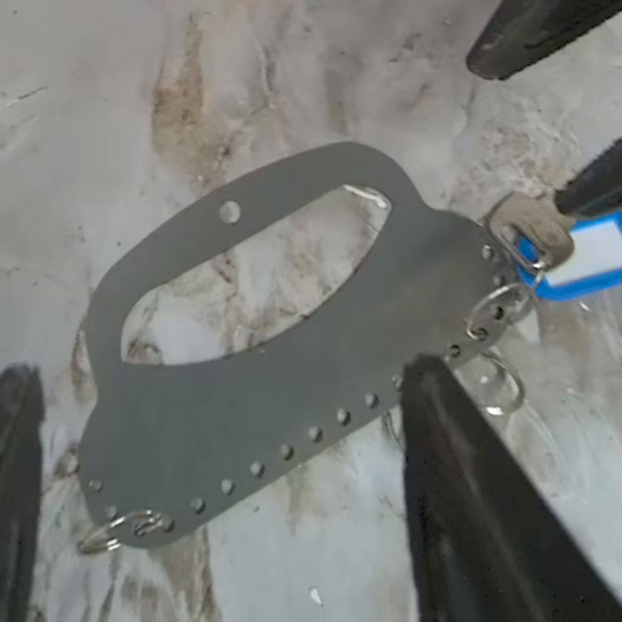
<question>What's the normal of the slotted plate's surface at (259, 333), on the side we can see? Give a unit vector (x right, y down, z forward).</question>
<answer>x=0.00, y=-0.18, z=-0.98</answer>
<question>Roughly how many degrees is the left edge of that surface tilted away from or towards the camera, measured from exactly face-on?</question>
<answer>Away by 3°</answer>
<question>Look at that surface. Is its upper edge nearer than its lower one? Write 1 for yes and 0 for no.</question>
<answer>0</answer>
